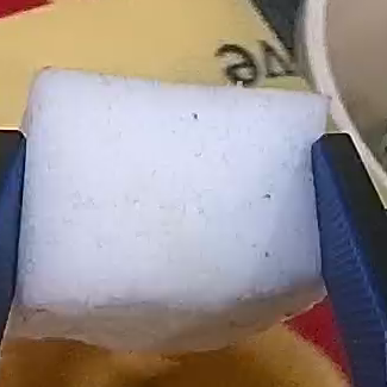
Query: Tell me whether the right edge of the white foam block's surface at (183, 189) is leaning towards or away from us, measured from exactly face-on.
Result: away
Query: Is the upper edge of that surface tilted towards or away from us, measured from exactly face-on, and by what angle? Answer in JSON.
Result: {"direction": "away", "degrees": 24}
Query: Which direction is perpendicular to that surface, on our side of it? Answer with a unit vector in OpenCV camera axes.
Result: [0.32, -0.38, -0.87]
